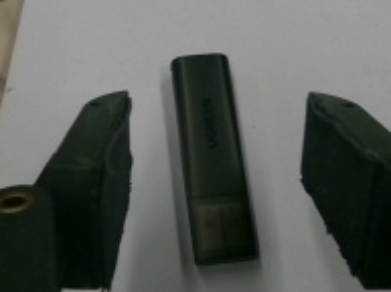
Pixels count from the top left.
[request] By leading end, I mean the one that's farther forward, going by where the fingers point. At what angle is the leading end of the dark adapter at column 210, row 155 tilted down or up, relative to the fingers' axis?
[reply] 45 degrees up
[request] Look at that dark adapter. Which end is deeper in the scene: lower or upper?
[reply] Upper
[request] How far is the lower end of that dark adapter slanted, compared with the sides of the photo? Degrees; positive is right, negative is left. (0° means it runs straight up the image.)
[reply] 8
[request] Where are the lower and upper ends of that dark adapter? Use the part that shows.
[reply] column 226, row 262 and column 195, row 55
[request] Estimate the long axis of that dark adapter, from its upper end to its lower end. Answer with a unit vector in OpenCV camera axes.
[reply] (0.12, 0.93, -0.36)
